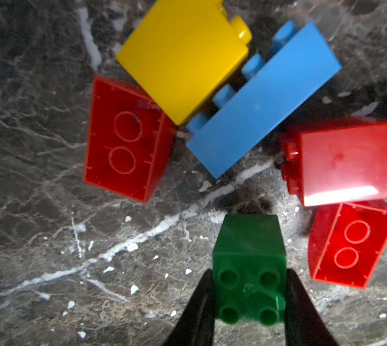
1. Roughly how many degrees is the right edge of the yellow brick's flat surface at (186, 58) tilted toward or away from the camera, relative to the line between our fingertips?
1° toward the camera.
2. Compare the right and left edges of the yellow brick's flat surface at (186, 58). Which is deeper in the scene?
The left edge.
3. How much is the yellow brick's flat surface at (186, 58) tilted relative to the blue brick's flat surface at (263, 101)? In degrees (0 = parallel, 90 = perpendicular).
2°.
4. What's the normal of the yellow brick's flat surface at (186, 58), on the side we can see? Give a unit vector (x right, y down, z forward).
(-0.26, 0.33, -0.91)
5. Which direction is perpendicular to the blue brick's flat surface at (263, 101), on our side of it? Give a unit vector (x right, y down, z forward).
(-0.23, 0.36, -0.90)
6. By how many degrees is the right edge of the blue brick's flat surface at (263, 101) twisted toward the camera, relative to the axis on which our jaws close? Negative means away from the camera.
0
